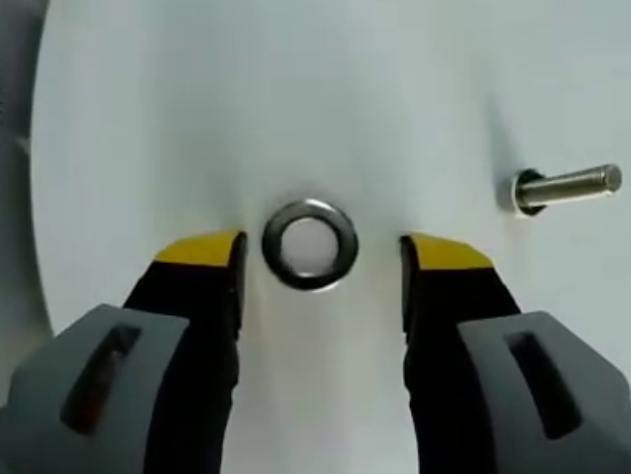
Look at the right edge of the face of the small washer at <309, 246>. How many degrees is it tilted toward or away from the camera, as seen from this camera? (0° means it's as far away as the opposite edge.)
1° toward the camera
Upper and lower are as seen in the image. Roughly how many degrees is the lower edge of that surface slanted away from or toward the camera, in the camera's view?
7° away from the camera
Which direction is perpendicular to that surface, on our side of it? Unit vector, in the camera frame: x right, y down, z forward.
[-0.01, 0.10, -1.00]
